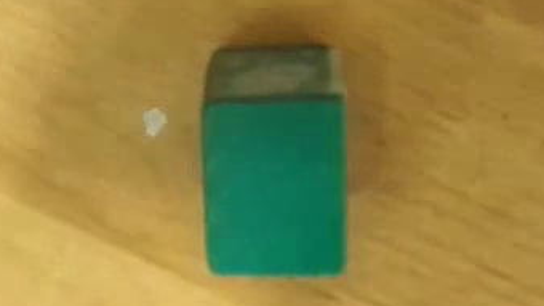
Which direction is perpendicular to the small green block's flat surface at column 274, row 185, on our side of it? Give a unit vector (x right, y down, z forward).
[0.00, 0.34, -0.94]
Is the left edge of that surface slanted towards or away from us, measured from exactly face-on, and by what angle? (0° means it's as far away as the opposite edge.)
0 deg
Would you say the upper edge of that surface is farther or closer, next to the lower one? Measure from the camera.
closer
